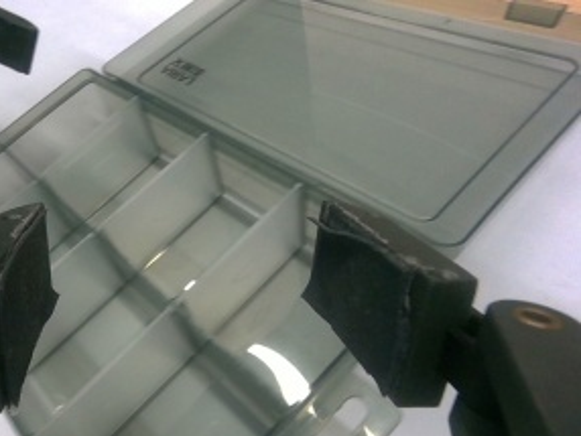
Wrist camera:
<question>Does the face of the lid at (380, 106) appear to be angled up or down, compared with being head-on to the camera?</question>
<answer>up</answer>
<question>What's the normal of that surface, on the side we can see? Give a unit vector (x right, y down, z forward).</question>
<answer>(-0.06, -0.58, -0.82)</answer>
